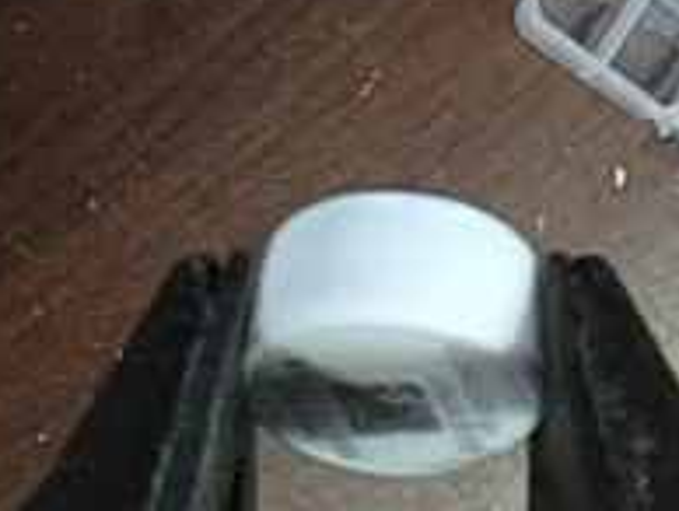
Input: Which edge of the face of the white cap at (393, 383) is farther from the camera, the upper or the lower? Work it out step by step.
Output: Normal (right, down, forward): (-0.12, 0.74, -0.66)
Result: the lower edge
